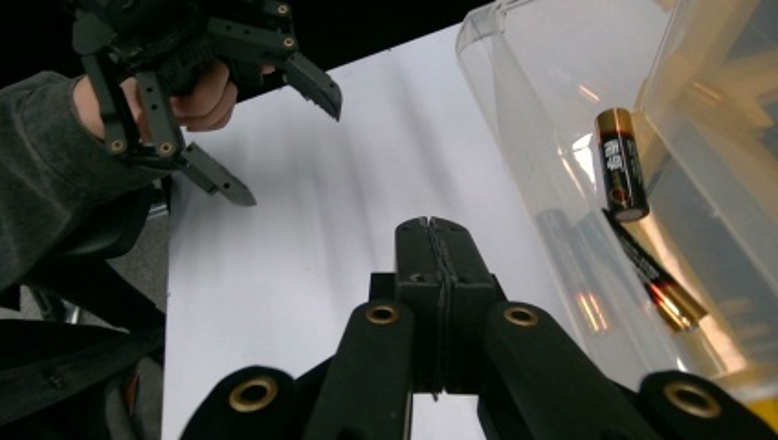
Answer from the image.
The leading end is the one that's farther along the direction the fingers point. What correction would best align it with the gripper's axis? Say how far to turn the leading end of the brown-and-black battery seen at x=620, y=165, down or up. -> Turn it down by 47°
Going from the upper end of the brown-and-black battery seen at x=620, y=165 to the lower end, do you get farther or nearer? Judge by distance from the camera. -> Nearer
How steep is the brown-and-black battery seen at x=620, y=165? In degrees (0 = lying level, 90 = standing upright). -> 1°
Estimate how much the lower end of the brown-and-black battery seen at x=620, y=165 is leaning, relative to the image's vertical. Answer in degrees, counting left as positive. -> -10
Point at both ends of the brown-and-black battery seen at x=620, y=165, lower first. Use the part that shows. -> x=630, y=221 and x=610, y=108
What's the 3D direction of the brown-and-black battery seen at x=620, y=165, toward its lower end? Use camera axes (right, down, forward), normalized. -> x=-0.10, y=0.89, z=-0.43
